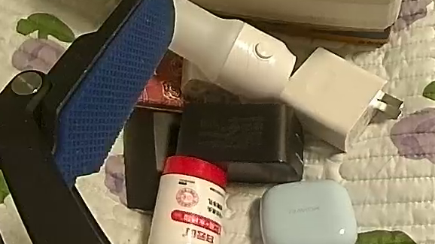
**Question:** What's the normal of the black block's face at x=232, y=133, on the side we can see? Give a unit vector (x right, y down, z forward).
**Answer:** x=-0.27, y=-0.36, z=-0.90

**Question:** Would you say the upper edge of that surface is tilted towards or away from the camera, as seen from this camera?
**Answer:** away

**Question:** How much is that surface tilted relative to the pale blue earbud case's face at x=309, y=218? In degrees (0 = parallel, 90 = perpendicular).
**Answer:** 13 deg

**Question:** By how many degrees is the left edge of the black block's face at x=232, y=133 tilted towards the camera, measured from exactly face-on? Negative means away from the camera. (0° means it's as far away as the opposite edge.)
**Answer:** -15

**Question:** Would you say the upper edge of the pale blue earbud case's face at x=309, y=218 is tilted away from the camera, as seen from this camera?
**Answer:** yes

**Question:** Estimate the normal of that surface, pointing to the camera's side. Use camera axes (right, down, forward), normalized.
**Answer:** x=-0.18, y=-0.55, z=-0.81

